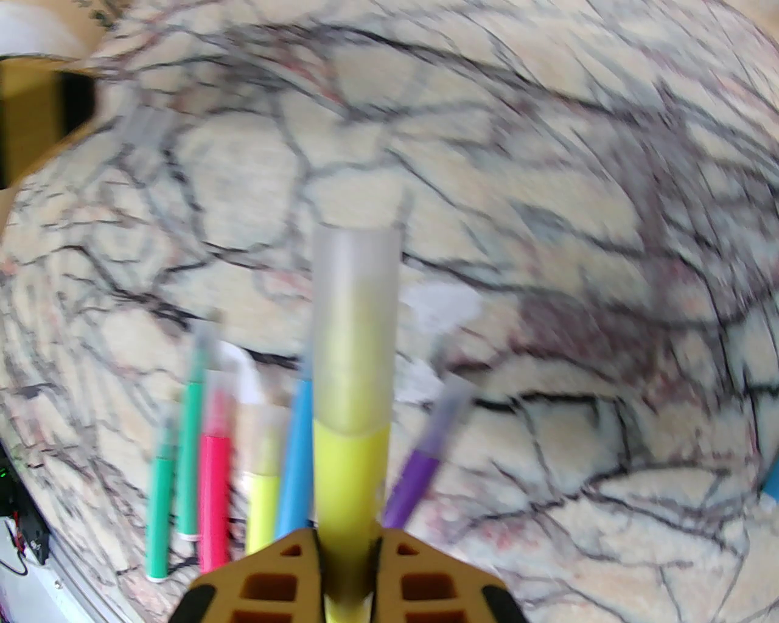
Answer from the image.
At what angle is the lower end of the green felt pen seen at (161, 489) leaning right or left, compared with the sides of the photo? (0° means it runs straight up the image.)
6° left.

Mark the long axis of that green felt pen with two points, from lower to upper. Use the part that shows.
(155, 582) and (174, 395)

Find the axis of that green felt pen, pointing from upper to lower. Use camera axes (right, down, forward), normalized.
(-0.18, 0.97, -0.17)

